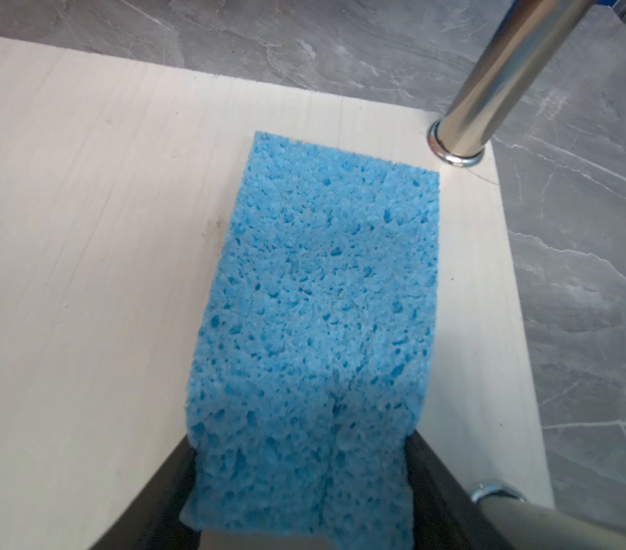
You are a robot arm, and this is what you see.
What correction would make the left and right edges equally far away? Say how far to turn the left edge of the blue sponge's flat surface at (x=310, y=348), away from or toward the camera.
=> turn it 7° away from the camera
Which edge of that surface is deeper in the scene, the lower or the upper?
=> the upper edge
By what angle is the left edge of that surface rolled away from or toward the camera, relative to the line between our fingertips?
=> 6° toward the camera
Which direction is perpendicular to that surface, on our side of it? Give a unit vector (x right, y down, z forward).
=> [0.12, -0.36, -0.93]
